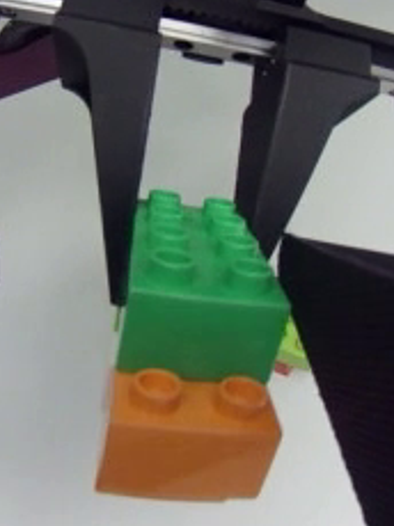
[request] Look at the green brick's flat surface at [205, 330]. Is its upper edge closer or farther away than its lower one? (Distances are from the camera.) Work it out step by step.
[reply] Normal (right, down, forward): (0.13, 0.30, -0.94)
Result: closer
